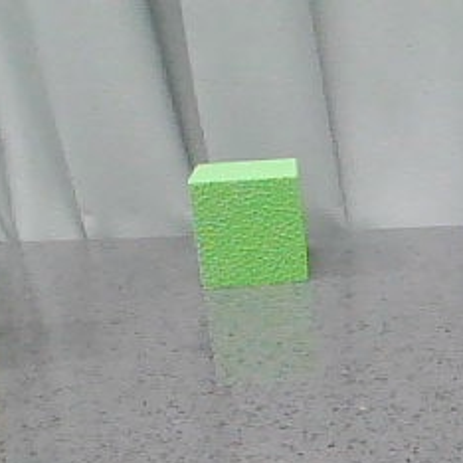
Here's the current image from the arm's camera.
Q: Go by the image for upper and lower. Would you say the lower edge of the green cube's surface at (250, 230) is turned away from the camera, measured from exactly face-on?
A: yes
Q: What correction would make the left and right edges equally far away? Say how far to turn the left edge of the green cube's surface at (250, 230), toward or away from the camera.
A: 0 degrees
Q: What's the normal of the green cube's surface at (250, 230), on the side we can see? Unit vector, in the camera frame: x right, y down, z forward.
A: (-0.02, 0.25, -0.97)
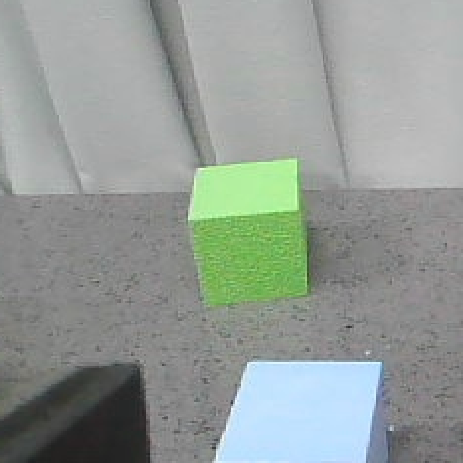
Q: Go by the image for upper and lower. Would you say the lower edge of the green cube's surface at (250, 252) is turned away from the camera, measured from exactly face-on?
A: yes
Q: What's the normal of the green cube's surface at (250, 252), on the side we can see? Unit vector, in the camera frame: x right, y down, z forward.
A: (-0.01, 0.55, -0.84)
